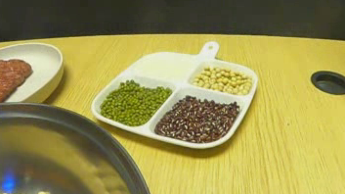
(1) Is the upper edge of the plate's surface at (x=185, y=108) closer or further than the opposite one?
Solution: Further
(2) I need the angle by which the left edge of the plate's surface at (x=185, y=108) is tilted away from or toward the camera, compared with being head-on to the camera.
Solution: Away by 4°
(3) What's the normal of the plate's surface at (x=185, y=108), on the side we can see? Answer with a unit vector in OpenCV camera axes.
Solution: (-0.07, -0.80, -0.60)
